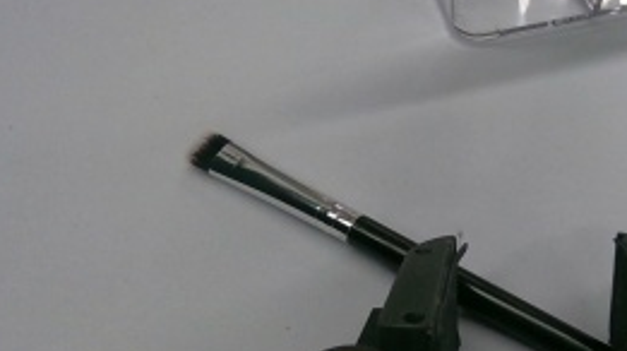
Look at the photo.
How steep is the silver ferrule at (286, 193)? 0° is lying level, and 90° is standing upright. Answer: 1 deg
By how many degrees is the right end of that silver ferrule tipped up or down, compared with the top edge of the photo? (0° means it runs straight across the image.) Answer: 27 deg down
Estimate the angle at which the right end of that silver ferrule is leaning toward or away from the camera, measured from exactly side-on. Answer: 32 deg toward
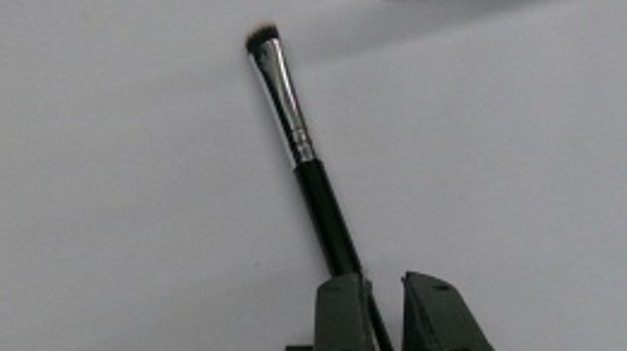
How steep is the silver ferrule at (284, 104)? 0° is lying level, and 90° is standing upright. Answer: 1 deg
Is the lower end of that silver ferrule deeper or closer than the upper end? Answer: closer
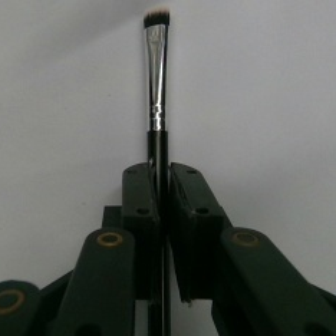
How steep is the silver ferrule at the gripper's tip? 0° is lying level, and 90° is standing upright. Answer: 1 deg
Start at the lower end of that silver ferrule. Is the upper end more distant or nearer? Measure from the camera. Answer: more distant
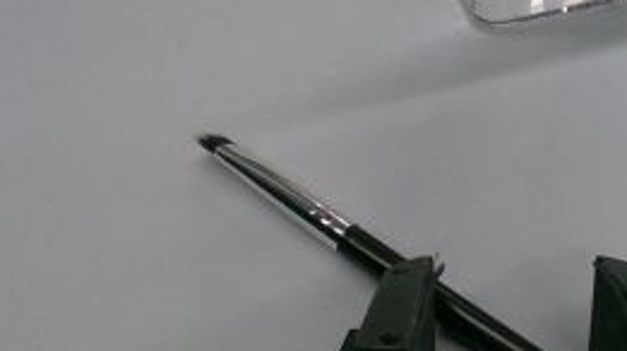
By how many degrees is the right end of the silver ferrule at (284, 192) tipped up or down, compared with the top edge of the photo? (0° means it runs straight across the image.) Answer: 32 deg down
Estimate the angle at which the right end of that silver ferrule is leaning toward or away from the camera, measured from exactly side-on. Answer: 36 deg toward
